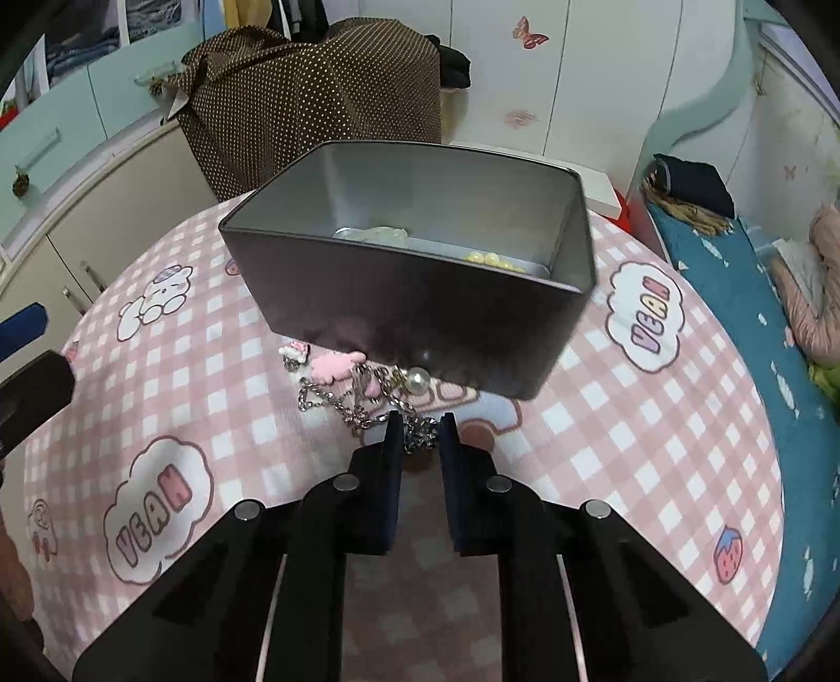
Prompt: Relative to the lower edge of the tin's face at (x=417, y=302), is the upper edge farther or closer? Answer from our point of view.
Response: closer

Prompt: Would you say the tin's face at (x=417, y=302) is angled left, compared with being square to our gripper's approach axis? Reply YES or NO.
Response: YES

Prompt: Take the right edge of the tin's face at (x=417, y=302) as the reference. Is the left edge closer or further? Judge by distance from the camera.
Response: further

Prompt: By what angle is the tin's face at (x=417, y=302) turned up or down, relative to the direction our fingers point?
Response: 39 deg down

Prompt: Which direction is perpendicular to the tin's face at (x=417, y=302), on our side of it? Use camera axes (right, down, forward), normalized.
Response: [-0.31, 0.77, -0.56]

